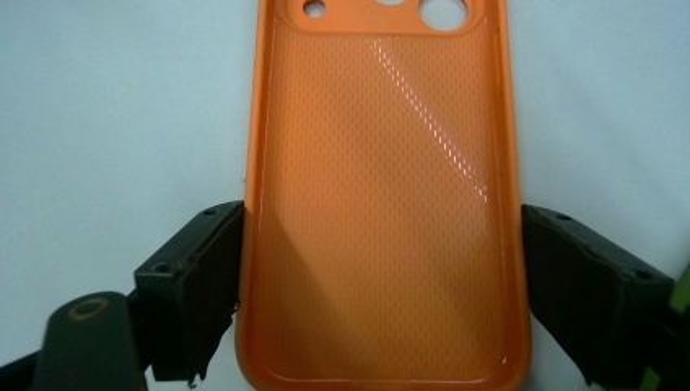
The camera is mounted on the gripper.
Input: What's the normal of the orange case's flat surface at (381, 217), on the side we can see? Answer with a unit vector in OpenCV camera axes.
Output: [-0.02, -0.23, -0.97]
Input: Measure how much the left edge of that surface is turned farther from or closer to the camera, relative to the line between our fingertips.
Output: 1 degree farther from the camera
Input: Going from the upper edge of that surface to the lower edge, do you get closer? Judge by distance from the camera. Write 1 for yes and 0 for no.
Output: 1
